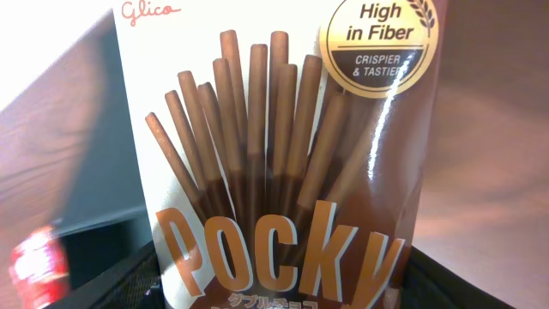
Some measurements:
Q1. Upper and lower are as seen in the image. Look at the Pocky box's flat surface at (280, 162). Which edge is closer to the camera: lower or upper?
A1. Upper

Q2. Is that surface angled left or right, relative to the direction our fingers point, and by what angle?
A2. Left by 10°

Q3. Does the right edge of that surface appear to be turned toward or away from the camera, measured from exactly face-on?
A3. Toward

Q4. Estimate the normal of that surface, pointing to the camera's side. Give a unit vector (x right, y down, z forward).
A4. [-0.16, 0.19, -0.97]

